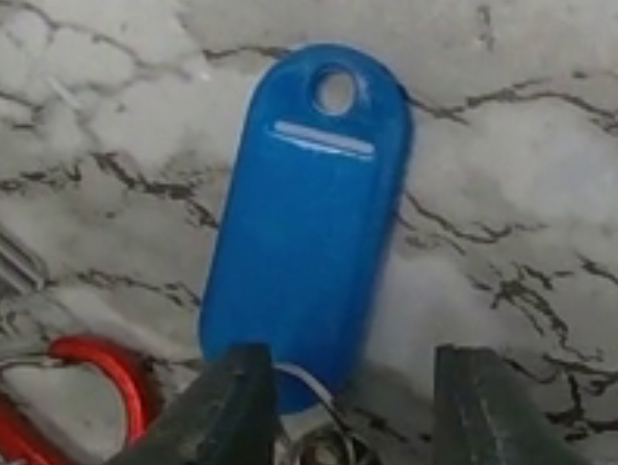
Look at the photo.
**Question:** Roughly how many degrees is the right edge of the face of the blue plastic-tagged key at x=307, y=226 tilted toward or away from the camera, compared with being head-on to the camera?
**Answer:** 20° toward.

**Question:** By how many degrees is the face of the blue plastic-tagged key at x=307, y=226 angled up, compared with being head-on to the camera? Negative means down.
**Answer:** 0

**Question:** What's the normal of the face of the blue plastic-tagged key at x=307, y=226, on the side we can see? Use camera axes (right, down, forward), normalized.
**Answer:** [-0.35, 0.00, -0.94]

